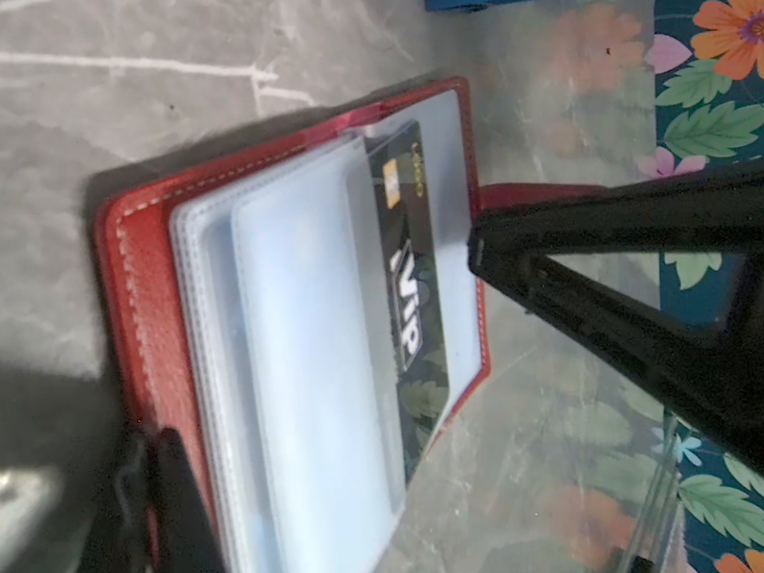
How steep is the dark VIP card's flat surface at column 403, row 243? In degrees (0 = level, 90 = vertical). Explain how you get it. Normal (right, down, forward): x=0.89, y=0.07, z=-0.44
Up: x=0.88, y=0.14, z=-0.46
Result: 5°.
